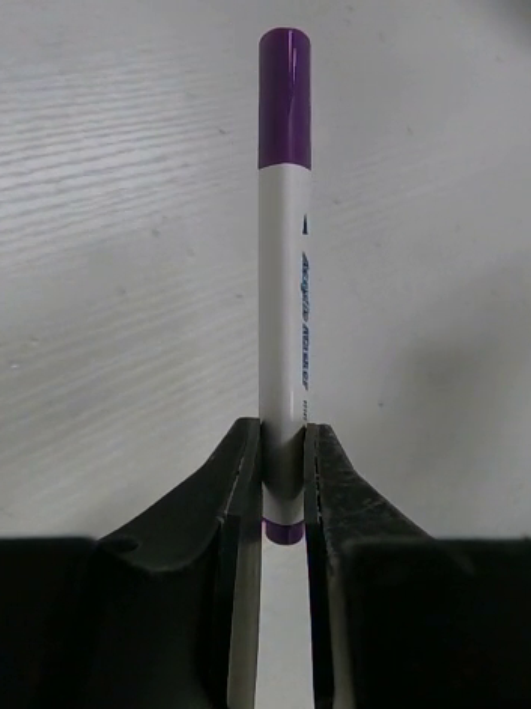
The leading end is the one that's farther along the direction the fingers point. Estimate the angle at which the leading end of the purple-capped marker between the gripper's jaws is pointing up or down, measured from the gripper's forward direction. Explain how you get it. Ends: upper <284, 29>; lower <283, 544>
Axis, lower to upper (right, down, forward): [0.00, -1.00, -0.08]
Fingers: [0.04, -0.76, 0.65]
Result: up by 45°
